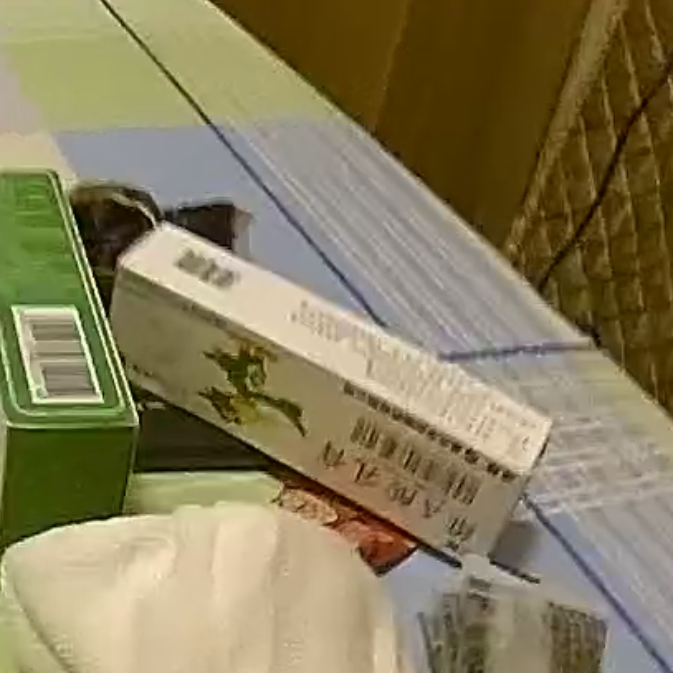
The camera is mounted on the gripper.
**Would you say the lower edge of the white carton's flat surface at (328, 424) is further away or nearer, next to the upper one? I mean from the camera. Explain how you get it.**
Normal (right, down, forward): x=-0.37, y=0.45, z=-0.82
Result: further away

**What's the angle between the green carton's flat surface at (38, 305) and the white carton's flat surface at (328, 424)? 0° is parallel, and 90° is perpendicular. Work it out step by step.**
Normal (right, down, forward): x=0.26, y=-0.79, z=-0.55
Other normal: x=-0.37, y=0.45, z=-0.82
Result: 90 degrees

